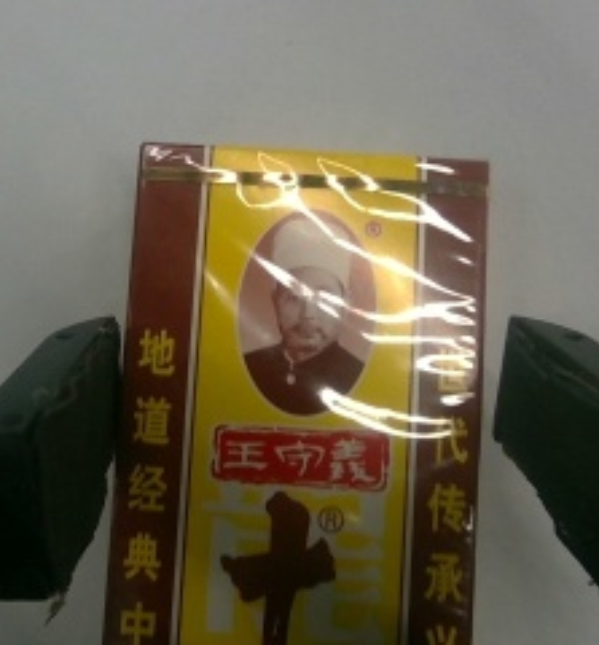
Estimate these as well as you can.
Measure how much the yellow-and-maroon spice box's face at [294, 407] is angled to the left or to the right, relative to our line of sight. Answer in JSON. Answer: {"direction": "right", "degrees": 3}
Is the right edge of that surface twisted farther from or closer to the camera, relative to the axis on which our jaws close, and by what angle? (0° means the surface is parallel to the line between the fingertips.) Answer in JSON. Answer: {"direction": "closer", "degrees": 1}
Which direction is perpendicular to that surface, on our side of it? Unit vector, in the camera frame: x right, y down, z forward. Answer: [0.06, -0.07, -1.00]
